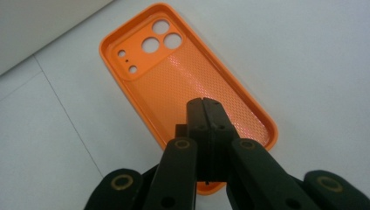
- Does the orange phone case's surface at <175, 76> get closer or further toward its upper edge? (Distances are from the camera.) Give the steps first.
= Normal (right, down, forward): x=-0.11, y=-0.26, z=-0.96
Result: Further
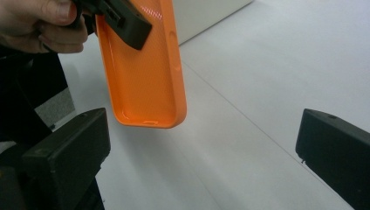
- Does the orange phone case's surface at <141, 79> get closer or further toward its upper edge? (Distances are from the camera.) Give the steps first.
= Normal (right, down, forward): x=-0.54, y=0.22, z=-0.81
Result: Closer
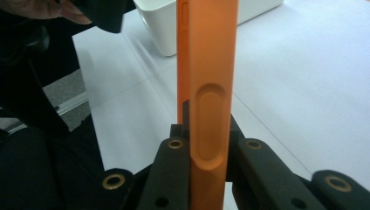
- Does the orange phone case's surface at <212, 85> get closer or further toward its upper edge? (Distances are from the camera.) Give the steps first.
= Normal (right, down, forward): x=-0.07, y=0.35, z=-0.93
Result: Closer
